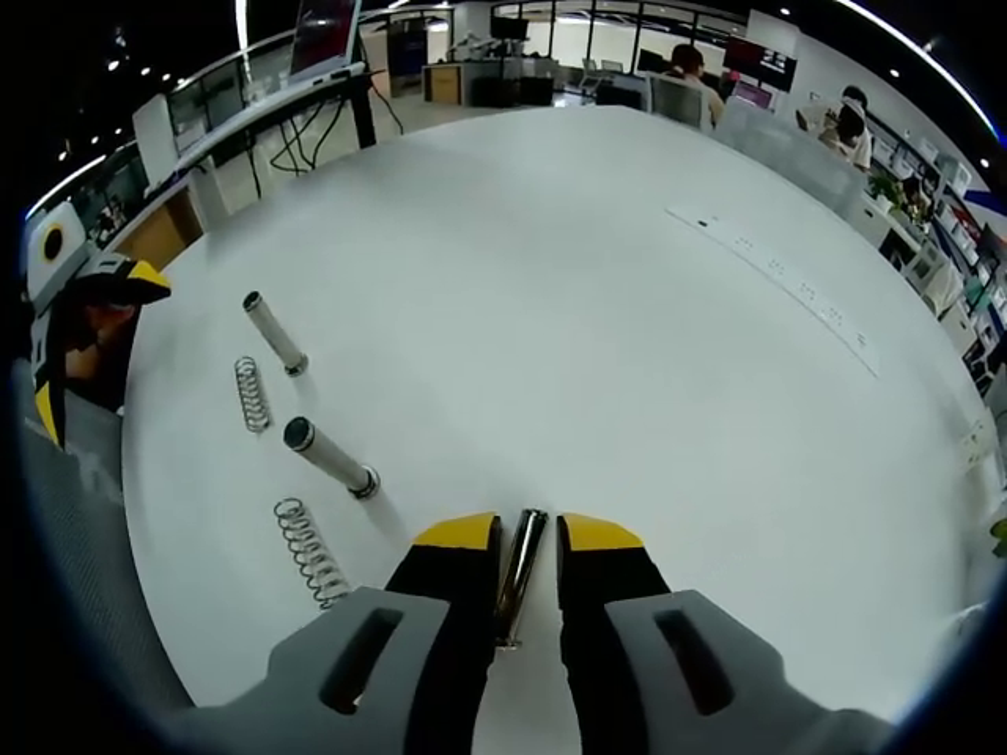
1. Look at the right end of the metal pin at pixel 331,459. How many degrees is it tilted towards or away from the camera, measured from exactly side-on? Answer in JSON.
{"direction": "away", "degrees": 58}
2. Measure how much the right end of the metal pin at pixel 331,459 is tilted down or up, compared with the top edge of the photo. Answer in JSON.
{"direction": "down", "degrees": 37}
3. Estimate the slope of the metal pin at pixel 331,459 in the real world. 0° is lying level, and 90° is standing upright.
89 degrees.
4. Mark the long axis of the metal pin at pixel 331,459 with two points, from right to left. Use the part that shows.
377,491 and 287,424
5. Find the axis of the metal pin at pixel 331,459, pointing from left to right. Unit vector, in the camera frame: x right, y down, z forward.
(0.02, 0.54, 0.84)
